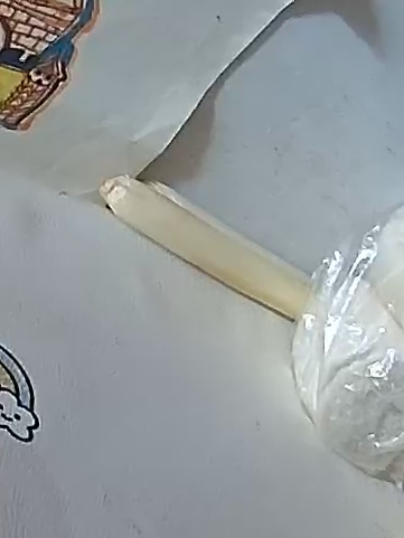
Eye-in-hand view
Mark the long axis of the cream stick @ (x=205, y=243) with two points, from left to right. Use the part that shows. (x=100, y=185) and (x=306, y=307)
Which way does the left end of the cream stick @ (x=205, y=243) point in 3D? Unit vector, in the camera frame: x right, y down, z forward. x=-0.79, y=-0.43, z=-0.43
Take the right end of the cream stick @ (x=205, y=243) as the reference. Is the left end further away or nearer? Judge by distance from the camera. nearer
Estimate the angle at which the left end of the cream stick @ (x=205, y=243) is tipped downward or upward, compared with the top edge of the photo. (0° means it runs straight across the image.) 31° up
